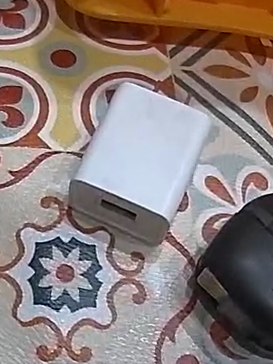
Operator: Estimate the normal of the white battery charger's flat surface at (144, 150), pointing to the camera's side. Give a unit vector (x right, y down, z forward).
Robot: (0.18, -0.47, -0.86)
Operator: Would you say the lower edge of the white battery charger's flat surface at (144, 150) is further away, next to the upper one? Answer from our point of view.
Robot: no
